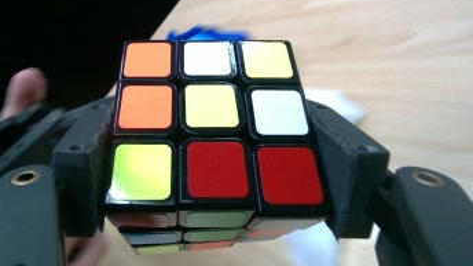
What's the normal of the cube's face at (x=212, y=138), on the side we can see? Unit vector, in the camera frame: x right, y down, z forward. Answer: (0.20, -0.41, -0.89)
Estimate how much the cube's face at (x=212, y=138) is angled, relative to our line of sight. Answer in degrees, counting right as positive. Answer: 8
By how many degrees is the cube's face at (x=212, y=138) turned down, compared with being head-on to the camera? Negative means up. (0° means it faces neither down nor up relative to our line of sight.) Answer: -23
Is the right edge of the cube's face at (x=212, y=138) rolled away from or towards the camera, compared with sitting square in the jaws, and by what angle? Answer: 2 deg away
